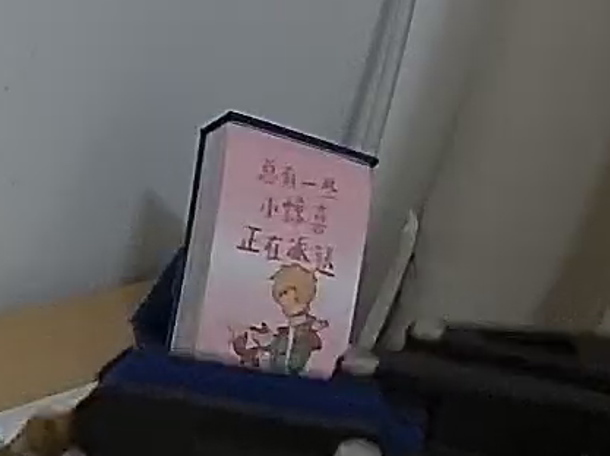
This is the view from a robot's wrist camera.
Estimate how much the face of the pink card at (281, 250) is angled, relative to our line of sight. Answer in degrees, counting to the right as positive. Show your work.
Normal (right, down, forward): [0.50, -0.04, -0.87]
Result: 28
